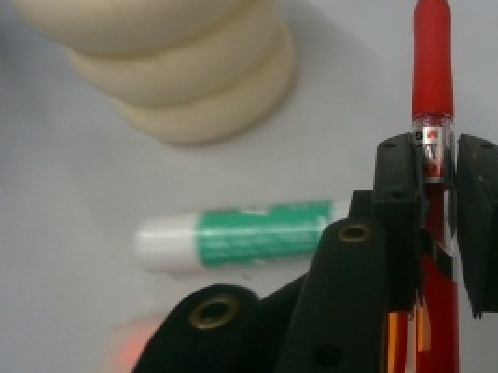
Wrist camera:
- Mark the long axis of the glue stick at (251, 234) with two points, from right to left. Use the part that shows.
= (349, 218) and (135, 253)
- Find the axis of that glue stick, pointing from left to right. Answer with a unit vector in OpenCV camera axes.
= [0.93, -0.15, -0.34]
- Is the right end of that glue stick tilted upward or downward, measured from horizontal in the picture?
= up
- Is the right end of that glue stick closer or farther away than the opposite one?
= closer
